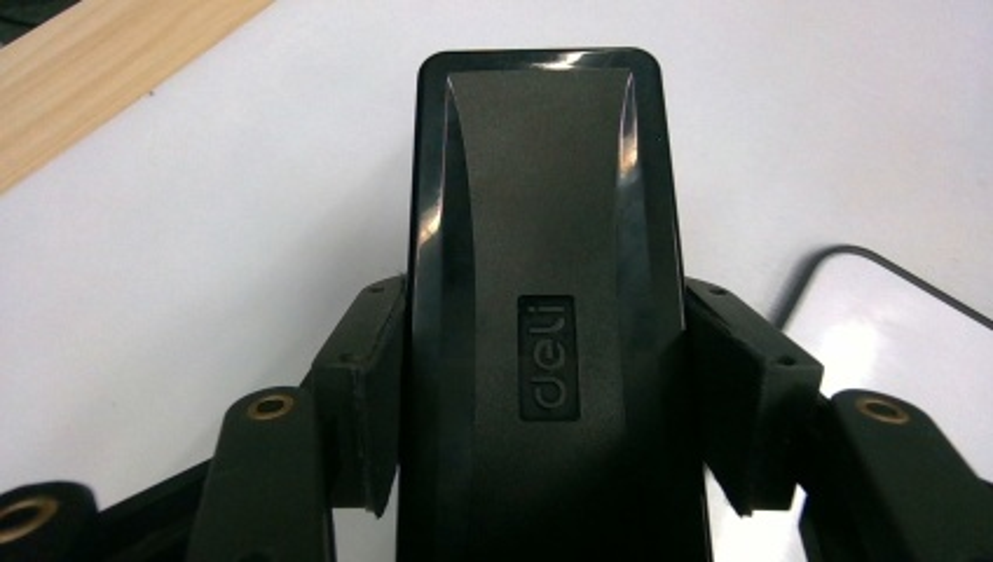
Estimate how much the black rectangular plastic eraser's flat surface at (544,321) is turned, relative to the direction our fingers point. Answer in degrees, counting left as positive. 1
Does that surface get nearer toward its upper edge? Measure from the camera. no
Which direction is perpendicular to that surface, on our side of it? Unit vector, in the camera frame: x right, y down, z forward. x=-0.02, y=-0.25, z=-0.97
